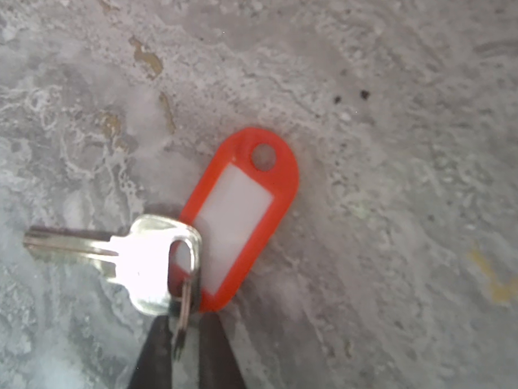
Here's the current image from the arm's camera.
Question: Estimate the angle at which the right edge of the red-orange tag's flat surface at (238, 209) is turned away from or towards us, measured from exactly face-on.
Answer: 4 degrees towards us.

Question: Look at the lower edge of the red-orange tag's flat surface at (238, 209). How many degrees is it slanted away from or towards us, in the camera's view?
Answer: 15 degrees away from us.

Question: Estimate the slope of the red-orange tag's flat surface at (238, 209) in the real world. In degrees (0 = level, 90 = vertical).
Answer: 1 degree.

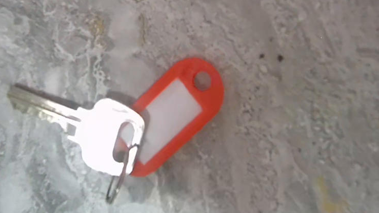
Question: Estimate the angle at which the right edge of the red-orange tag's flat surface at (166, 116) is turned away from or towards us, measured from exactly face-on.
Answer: 6 degrees towards us.

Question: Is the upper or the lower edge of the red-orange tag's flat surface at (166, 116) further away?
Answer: The lower edge.

